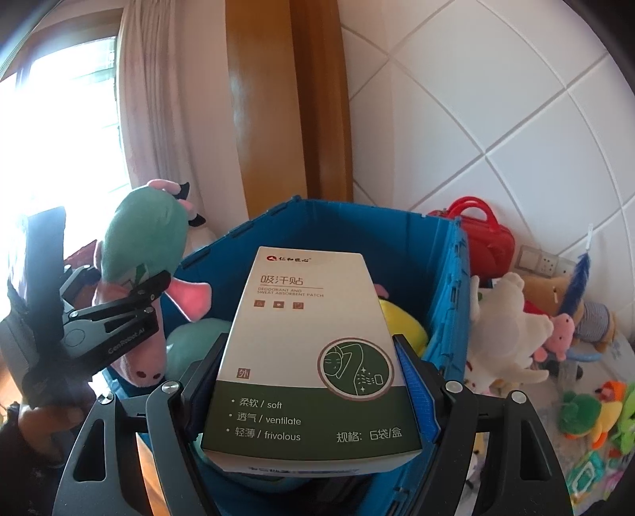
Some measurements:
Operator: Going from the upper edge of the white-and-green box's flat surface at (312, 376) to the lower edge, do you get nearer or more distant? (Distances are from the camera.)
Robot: nearer
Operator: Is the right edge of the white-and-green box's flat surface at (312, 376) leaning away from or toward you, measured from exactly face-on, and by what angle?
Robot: away by 6 degrees
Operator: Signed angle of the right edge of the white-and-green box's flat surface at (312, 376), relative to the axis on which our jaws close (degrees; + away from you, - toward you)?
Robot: 5
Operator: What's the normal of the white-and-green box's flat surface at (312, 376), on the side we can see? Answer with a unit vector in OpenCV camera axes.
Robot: x=0.10, y=-0.85, z=-0.51
